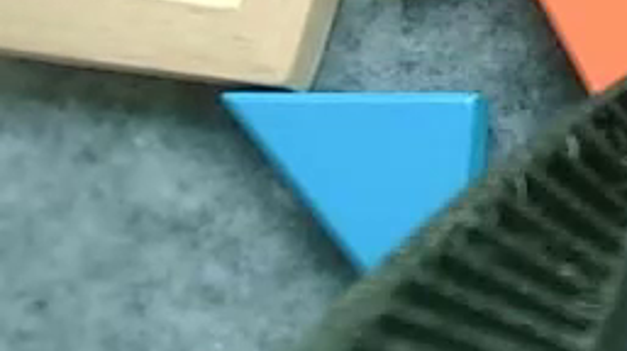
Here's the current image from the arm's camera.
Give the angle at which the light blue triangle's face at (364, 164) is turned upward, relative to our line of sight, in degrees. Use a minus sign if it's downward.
6
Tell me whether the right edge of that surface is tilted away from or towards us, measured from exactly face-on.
towards
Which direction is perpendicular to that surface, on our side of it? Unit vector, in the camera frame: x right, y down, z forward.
[-0.34, -0.10, -0.94]
